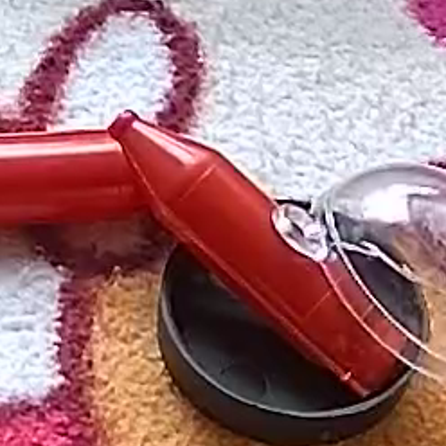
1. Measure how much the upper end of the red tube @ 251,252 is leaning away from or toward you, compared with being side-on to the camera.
7 deg away from me.
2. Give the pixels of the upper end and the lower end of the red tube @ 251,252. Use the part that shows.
118,115 and 383,389
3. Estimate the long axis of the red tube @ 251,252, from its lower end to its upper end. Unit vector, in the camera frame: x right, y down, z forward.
x=-0.69, y=-0.71, z=0.15
